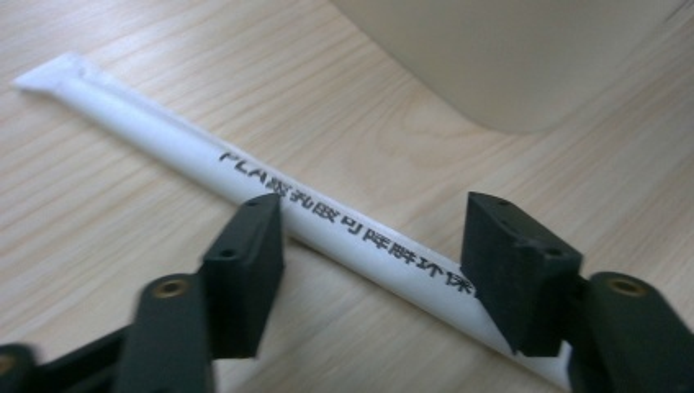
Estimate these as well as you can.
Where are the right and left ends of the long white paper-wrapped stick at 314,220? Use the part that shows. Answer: 573,371 and 33,55
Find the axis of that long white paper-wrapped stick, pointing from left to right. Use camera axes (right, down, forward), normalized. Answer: x=0.86, y=0.48, z=-0.19
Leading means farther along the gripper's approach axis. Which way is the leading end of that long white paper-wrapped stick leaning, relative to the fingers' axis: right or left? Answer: Left
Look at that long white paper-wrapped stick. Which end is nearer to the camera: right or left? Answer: Right
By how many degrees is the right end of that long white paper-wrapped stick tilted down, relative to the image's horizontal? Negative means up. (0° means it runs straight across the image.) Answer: 30
